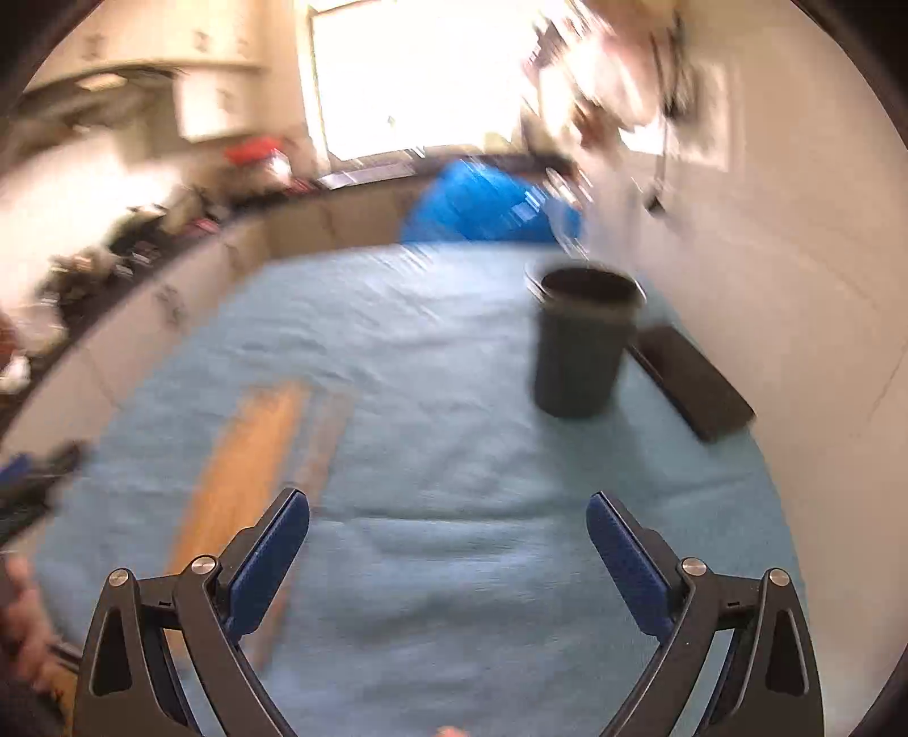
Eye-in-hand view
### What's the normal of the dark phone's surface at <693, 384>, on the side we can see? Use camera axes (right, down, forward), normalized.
x=-0.14, y=-0.79, z=-0.60

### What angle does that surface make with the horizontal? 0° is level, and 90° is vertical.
5 degrees

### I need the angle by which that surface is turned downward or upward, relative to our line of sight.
Up by 53 degrees

